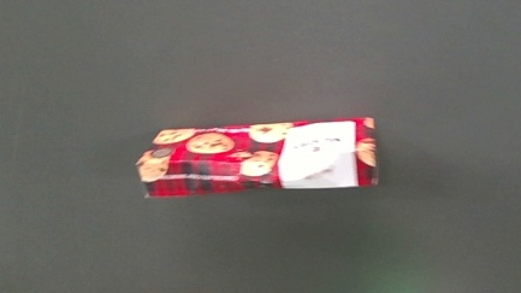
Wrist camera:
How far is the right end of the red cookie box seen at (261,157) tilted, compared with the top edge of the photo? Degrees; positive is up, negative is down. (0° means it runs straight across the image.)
2
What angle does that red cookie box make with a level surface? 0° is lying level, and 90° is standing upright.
1°
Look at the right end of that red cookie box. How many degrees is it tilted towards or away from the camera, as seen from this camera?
Towards the camera by 14°
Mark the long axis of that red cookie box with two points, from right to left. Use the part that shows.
(376,152) and (137,162)
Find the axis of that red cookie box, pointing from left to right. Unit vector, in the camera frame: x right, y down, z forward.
[0.97, -0.05, -0.23]
